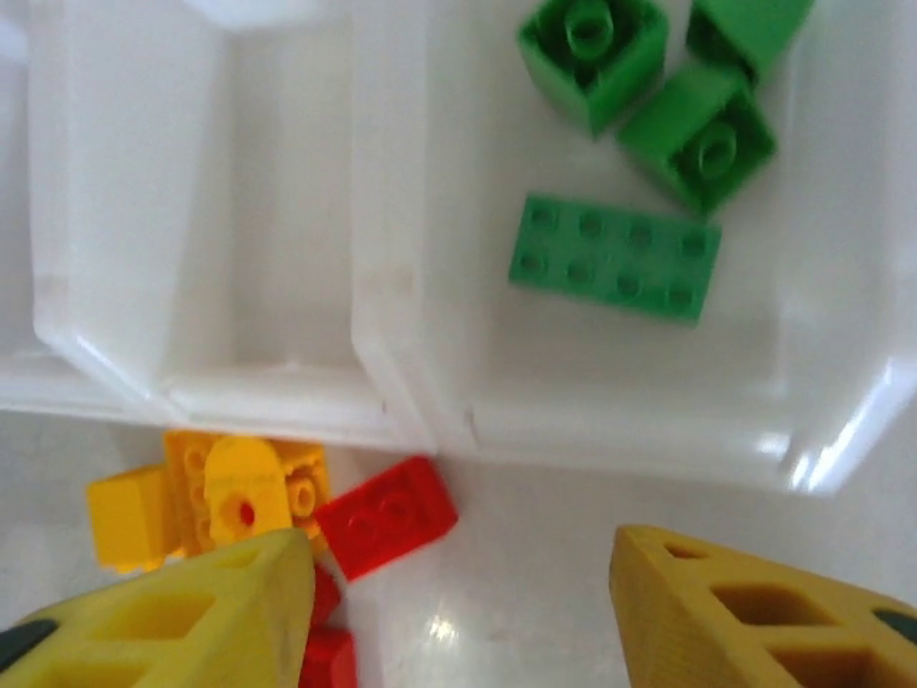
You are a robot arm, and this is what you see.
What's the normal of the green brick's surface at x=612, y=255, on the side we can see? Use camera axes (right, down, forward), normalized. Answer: (-0.28, 0.14, -0.95)
